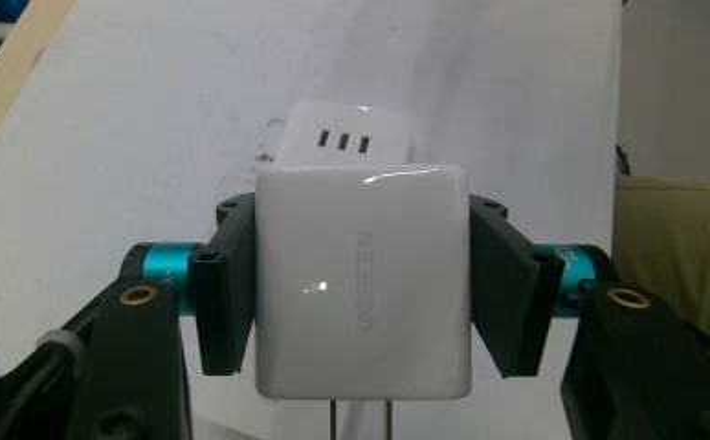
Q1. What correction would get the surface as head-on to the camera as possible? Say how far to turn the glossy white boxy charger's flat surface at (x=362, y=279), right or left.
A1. Turn it 4 deg left

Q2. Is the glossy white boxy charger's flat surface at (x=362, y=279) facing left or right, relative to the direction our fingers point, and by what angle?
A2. 2 deg left

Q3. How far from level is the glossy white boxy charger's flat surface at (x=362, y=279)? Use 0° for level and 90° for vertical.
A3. 18 deg

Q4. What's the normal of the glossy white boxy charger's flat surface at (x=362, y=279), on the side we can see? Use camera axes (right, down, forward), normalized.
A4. (0.05, -0.08, -1.00)

